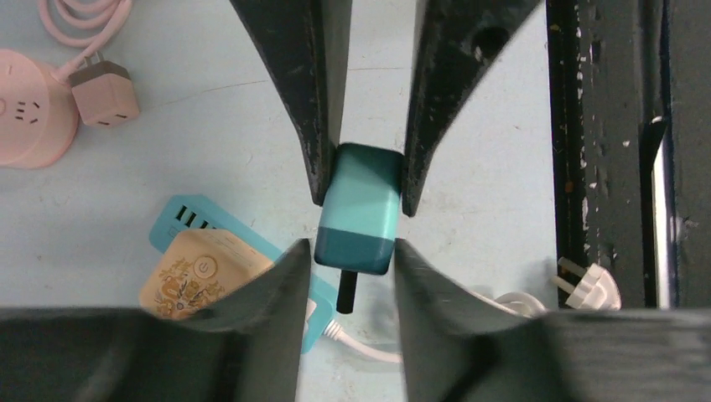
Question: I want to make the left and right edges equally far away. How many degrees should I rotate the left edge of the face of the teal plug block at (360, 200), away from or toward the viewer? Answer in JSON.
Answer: {"turn": "away", "degrees": 2}

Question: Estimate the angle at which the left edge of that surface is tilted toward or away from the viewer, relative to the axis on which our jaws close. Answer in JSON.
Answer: {"direction": "toward", "degrees": 2}

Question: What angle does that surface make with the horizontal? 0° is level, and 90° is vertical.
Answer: 14 deg

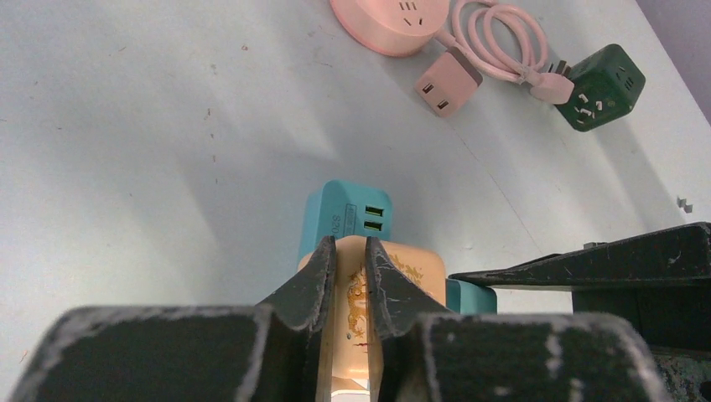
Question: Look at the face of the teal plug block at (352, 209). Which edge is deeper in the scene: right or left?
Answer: right

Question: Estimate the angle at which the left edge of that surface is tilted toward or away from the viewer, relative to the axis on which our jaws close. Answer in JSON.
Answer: {"direction": "toward", "degrees": 23}

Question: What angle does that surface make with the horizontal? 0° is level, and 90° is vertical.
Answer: 1 deg

